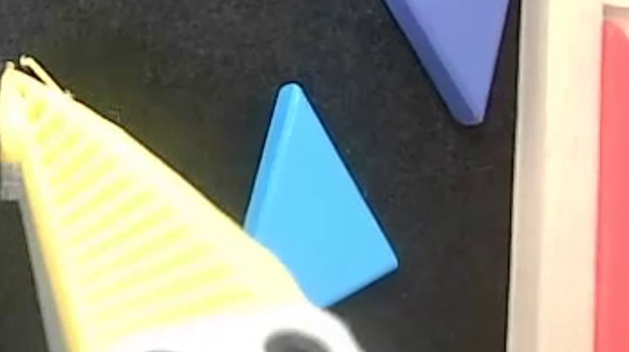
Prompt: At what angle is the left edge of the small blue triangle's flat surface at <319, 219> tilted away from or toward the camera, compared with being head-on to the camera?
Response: toward by 19 deg

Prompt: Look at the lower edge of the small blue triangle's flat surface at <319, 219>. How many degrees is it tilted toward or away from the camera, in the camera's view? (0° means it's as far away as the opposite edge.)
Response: away by 2 deg

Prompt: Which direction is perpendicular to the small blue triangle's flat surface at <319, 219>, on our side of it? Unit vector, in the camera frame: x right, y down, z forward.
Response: x=0.32, y=0.00, z=-0.95

